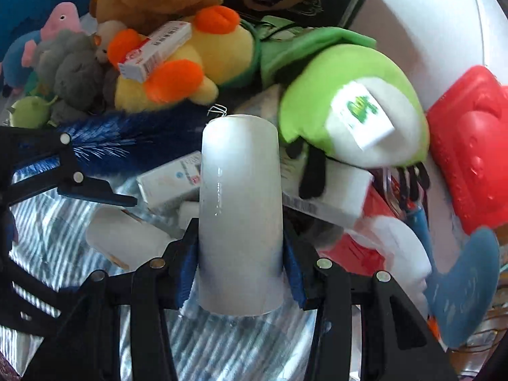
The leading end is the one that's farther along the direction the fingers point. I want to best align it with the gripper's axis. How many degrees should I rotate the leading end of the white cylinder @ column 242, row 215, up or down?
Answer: Turn it down by 60 degrees.
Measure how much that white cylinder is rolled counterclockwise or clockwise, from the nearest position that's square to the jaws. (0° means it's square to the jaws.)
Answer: Counterclockwise by 2 degrees.
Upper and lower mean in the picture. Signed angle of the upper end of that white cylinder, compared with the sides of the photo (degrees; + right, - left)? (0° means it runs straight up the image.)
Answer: -2
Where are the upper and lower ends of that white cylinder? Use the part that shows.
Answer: column 239, row 114 and column 245, row 316
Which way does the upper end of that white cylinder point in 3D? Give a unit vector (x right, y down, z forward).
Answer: x=-0.04, y=-0.99, z=0.17
